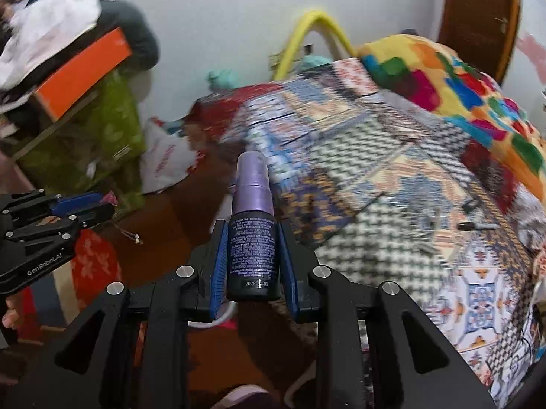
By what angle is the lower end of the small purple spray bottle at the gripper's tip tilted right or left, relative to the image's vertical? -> 0°.
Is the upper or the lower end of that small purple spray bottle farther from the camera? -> Upper.
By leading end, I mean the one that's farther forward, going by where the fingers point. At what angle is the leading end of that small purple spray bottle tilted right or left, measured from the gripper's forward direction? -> Right by 1°.
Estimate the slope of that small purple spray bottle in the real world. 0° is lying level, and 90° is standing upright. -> 3°.
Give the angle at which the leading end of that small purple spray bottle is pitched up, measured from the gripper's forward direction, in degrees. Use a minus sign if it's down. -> 32
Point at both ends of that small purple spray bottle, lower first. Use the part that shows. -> [251, 301] and [251, 151]
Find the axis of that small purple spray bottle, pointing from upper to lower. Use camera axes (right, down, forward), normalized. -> (0.06, 0.81, -0.58)
